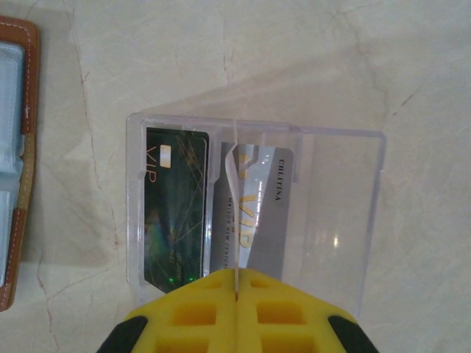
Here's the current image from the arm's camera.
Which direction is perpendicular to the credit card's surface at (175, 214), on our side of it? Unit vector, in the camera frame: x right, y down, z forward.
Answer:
(-0.52, 0.15, -0.84)
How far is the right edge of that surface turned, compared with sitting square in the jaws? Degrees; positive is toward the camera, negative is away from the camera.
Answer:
31
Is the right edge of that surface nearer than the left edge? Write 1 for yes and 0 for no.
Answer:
1
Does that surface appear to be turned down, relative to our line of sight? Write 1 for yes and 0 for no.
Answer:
1
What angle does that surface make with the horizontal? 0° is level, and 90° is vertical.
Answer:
37 deg
